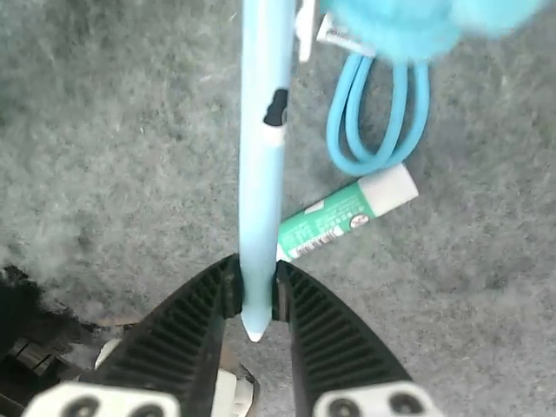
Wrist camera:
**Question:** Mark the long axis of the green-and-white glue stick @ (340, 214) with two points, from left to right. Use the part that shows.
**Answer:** (272, 250) and (411, 177)

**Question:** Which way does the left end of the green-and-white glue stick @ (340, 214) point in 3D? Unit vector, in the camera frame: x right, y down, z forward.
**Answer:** x=-0.84, y=0.47, z=0.26

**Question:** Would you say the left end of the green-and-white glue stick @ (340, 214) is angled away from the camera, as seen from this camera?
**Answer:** Yes.

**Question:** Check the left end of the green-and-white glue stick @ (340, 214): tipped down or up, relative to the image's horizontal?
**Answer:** Down.

